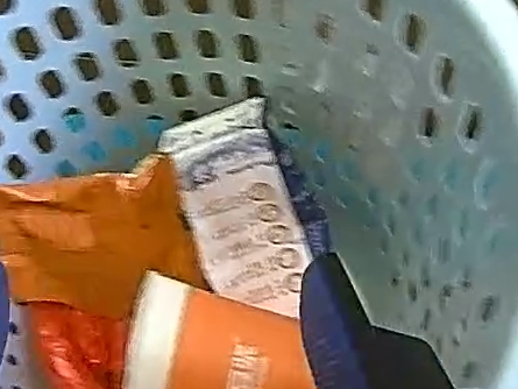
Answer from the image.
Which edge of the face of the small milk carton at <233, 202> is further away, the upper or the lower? Lower.
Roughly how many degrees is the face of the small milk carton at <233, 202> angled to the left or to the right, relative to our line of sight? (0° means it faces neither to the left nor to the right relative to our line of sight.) Right by 3°.
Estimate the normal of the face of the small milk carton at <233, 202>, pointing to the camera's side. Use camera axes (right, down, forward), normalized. (0.08, 0.41, -0.91)
